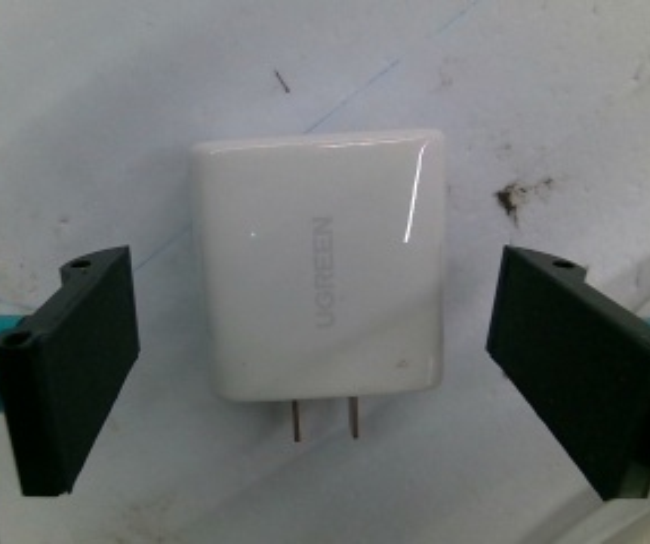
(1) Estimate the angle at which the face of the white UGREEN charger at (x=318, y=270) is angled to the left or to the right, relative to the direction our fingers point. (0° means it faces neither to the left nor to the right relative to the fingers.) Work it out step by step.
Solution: Normal (right, down, forward): (0.10, 0.17, -0.98)
Fingers: (-0.10, -0.32, 0.94)
Result: left by 1°
